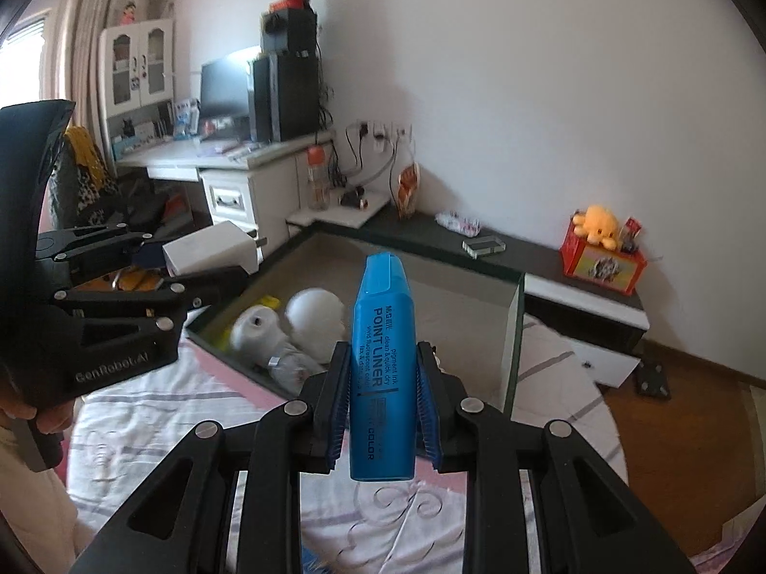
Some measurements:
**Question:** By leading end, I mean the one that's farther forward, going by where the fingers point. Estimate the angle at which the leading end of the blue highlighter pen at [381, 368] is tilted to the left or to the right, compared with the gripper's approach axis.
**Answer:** 0 degrees

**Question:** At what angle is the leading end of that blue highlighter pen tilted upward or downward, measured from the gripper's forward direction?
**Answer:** 34 degrees up

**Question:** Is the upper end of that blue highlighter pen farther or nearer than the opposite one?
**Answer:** Farther

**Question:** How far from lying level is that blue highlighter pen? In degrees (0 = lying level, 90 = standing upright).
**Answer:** 11 degrees

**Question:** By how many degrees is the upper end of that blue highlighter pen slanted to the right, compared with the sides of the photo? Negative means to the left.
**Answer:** 0

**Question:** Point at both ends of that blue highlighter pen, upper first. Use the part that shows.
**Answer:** [381, 252] and [380, 481]

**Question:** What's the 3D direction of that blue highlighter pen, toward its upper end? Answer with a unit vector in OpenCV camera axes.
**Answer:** (0.00, -0.78, 0.63)

